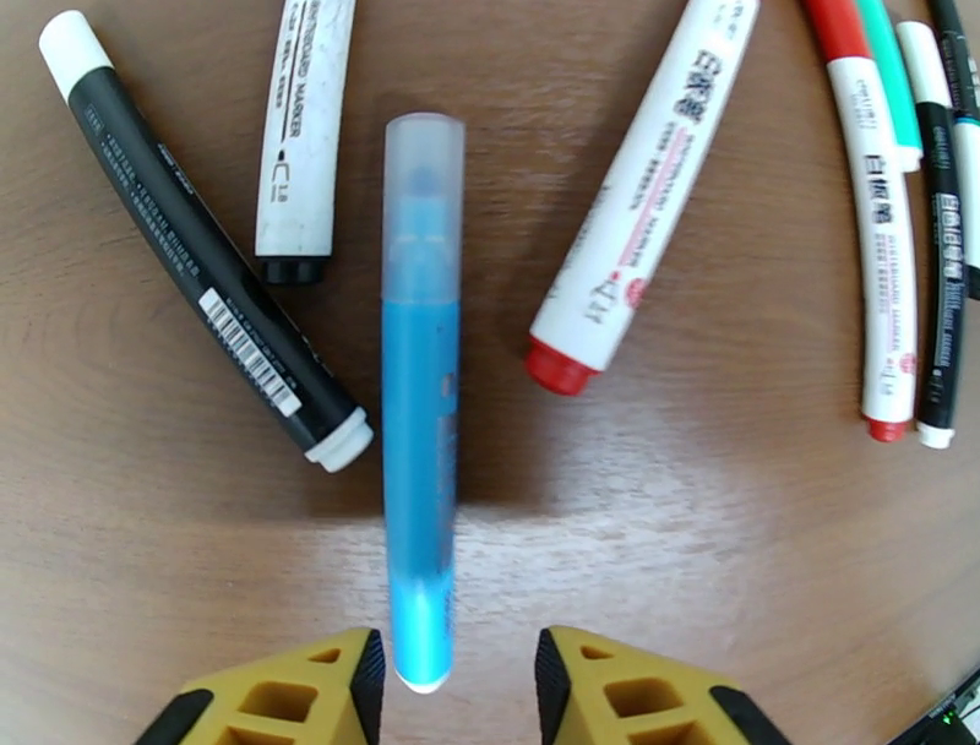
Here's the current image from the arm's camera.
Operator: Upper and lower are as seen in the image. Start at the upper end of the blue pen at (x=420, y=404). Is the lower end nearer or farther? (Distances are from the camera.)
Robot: Farther
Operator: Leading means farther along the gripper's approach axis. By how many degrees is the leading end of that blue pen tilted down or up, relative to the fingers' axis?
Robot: Up by 75 degrees
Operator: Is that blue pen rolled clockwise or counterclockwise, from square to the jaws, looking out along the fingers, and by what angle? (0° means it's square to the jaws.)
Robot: Clockwise by 1 degree
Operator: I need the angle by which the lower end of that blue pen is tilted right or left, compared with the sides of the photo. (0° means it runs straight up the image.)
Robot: 0 degrees
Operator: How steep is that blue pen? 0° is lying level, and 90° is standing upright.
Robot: 2 degrees
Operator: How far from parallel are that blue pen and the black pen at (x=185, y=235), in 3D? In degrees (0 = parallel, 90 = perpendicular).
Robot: 38 degrees
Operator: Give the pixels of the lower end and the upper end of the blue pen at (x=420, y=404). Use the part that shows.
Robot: (x=425, y=694) and (x=425, y=113)
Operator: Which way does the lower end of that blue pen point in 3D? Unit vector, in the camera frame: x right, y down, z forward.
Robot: [-0.03, 0.98, 0.18]
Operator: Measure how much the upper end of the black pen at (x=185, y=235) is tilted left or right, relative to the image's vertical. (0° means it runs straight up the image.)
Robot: Left by 34 degrees
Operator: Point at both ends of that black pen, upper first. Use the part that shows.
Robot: (x=58, y=14) and (x=355, y=459)
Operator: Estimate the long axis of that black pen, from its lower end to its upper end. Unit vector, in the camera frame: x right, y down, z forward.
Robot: [-0.59, -0.78, -0.20]
